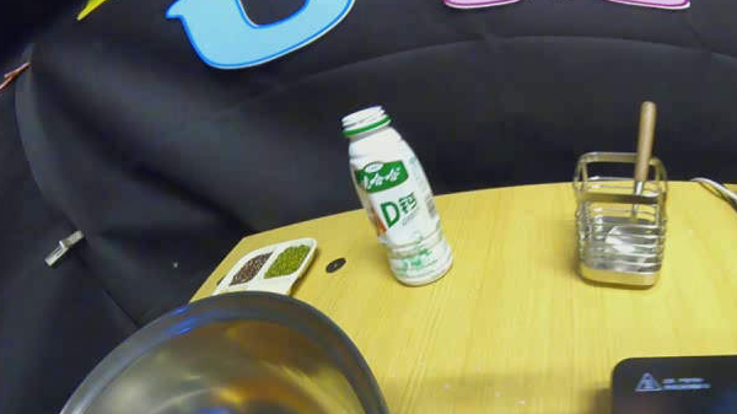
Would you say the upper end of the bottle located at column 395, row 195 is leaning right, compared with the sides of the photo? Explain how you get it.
Ends: upper column 357, row 111; lower column 434, row 281
Result: no
